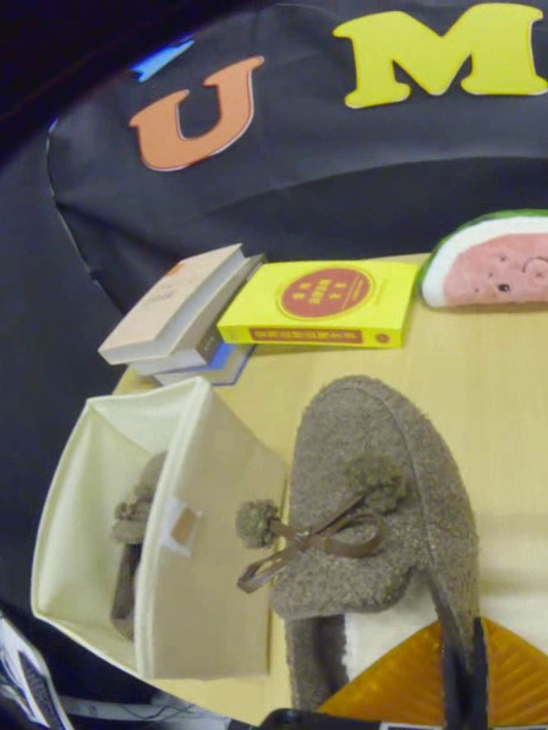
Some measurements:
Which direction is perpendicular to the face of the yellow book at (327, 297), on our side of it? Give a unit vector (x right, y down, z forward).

(-0.28, -0.65, -0.71)

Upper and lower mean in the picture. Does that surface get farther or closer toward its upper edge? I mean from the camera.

farther

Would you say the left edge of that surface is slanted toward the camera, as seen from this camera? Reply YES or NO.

NO

